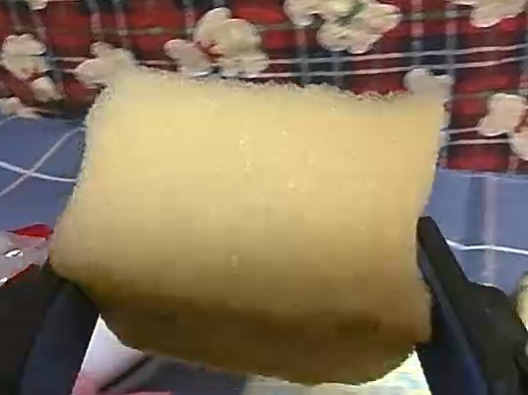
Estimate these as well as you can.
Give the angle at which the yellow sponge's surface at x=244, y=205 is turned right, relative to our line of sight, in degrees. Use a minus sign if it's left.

-5

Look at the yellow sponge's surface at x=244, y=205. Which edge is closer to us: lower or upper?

Lower

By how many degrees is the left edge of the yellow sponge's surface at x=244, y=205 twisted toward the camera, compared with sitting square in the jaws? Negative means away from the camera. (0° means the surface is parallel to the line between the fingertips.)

-5

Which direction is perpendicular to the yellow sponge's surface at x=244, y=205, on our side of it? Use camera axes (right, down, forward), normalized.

(-0.05, -0.36, -0.93)

